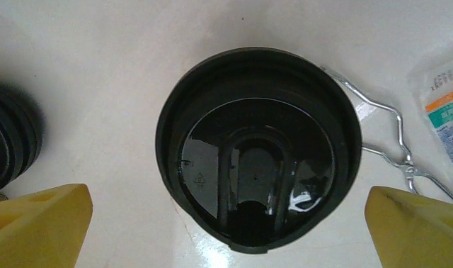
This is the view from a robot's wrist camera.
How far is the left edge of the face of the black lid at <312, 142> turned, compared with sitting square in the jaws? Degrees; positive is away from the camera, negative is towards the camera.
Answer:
1
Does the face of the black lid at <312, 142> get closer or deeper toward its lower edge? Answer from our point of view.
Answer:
deeper
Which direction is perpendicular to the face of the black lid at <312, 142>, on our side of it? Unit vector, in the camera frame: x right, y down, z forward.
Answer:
[-0.02, 0.41, -0.91]
